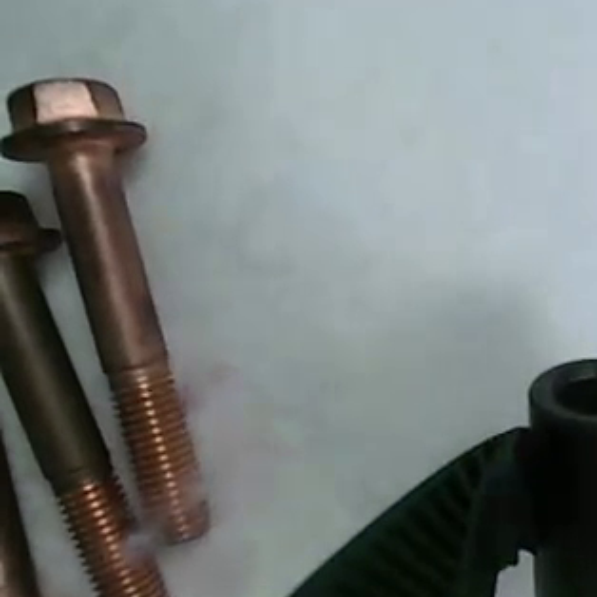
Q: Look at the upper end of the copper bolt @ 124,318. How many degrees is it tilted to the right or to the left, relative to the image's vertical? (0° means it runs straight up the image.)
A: left by 15°
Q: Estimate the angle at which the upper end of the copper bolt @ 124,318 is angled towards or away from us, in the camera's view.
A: away by 1°
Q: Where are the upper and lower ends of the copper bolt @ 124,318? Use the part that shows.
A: 61,79 and 184,541
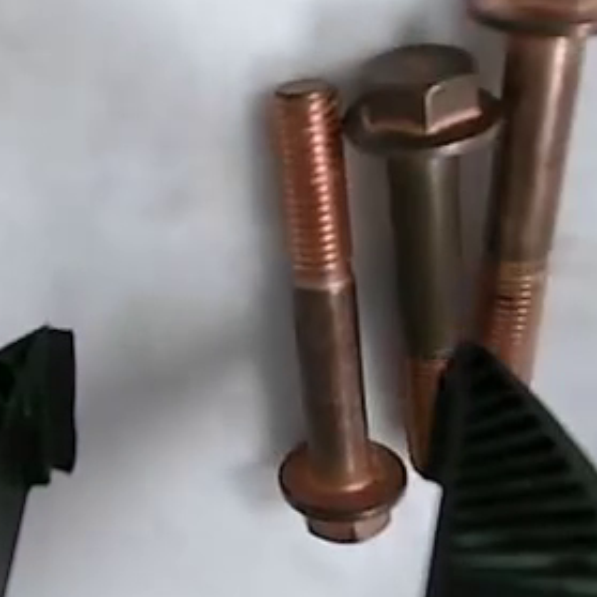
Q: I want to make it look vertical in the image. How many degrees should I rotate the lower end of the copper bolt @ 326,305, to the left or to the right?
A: turn it left by 6°
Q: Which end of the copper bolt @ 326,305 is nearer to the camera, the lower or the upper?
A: upper
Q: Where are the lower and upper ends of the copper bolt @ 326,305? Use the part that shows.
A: 350,542 and 304,80
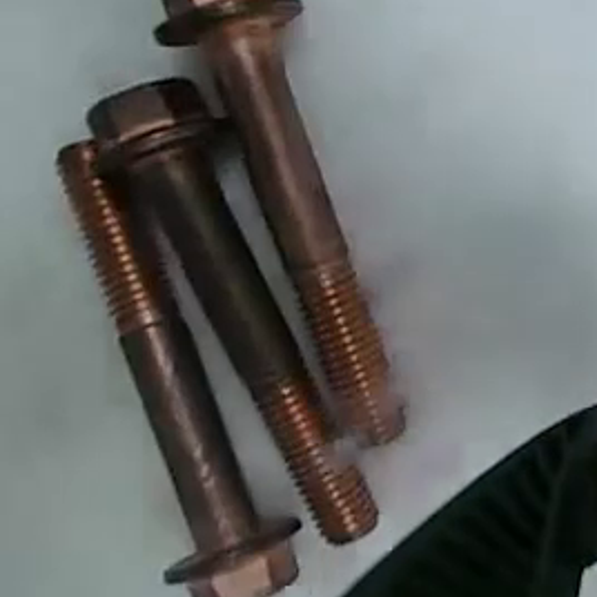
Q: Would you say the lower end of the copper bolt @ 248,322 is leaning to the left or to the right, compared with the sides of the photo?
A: right
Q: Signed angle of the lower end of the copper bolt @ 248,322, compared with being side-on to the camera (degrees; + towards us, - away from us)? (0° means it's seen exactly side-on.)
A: -1
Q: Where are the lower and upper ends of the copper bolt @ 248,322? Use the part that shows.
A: 357,537 and 129,88
